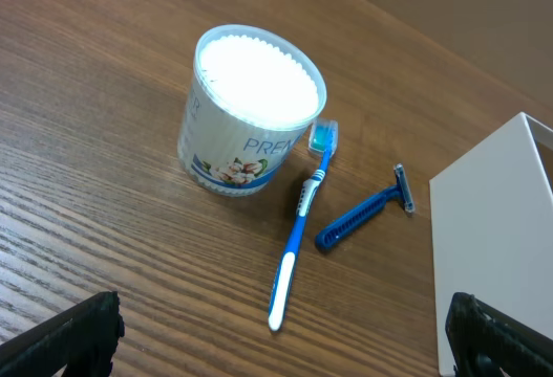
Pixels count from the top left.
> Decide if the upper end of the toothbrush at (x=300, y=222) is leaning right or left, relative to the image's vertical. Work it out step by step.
Ends: upper (x=331, y=120); lower (x=268, y=329)
Result: right
